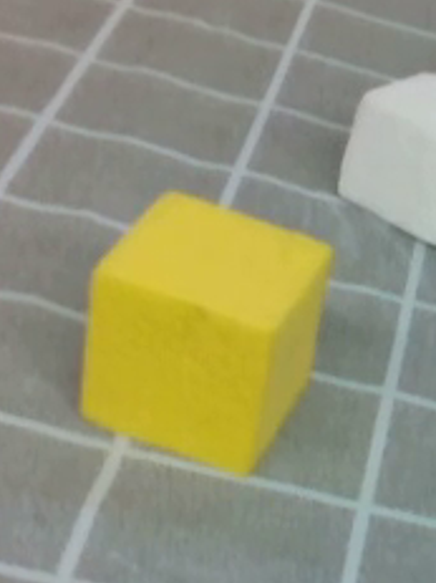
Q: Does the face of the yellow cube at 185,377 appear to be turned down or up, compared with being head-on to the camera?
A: down
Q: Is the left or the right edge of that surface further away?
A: left
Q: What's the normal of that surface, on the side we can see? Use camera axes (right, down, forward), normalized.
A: [-0.37, 0.48, -0.79]
